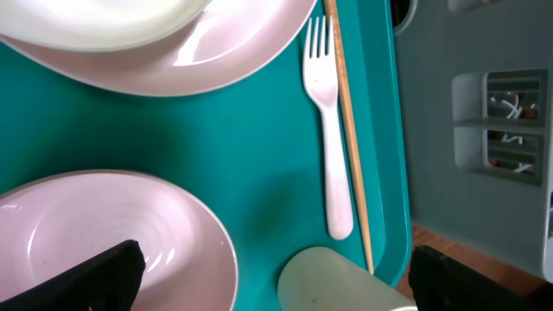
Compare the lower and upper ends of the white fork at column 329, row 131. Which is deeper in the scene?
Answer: Lower.
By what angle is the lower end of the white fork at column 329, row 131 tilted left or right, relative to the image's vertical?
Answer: Right by 8 degrees.
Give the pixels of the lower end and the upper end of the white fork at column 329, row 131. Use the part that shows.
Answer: column 343, row 238 and column 314, row 18
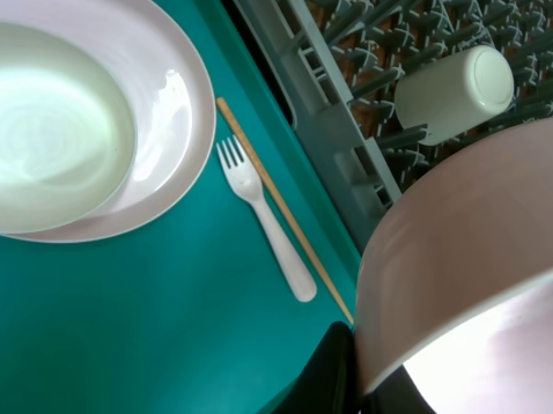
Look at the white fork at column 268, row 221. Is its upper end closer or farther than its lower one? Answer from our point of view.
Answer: Closer.
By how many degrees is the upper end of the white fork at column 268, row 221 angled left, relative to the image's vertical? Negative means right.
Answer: 29
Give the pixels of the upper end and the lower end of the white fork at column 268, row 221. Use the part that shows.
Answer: column 223, row 140 and column 312, row 299
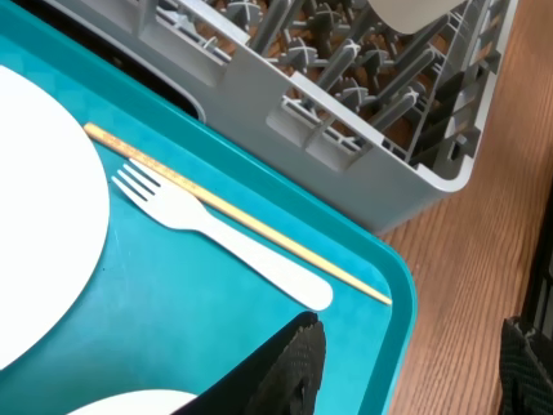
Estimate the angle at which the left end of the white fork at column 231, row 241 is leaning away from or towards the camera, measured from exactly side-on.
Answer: Towards by 4 degrees.
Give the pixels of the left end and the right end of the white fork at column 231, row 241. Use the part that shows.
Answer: column 117, row 170 and column 330, row 302
